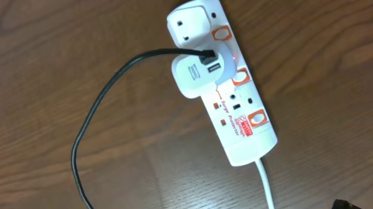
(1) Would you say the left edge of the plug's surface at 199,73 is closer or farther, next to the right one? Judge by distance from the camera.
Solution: Farther
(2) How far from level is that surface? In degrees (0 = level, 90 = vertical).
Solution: 5°
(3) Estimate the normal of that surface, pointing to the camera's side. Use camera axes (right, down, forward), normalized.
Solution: [-0.20, 0.13, -0.97]
